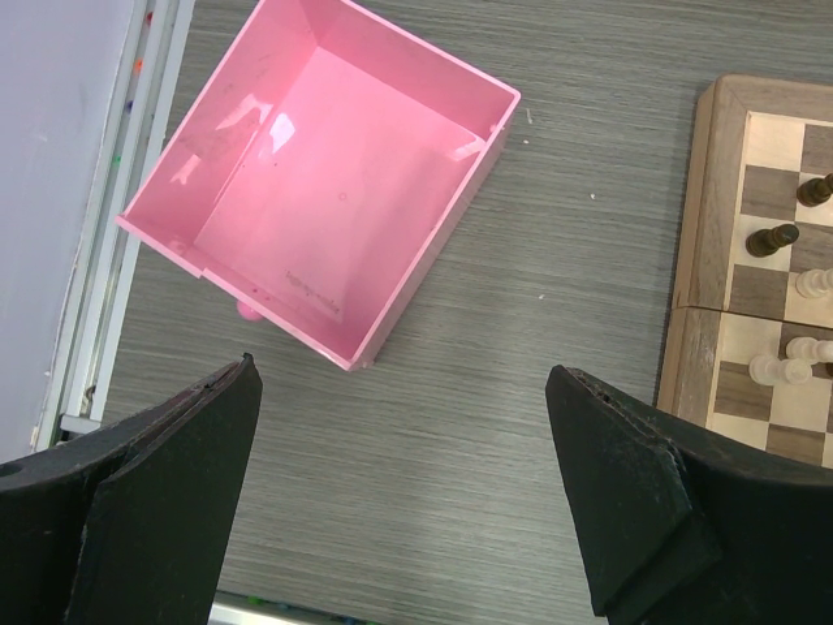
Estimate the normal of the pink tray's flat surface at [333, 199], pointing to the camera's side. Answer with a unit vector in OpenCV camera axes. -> (-0.07, -0.08, -0.99)
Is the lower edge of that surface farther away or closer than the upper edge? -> Closer
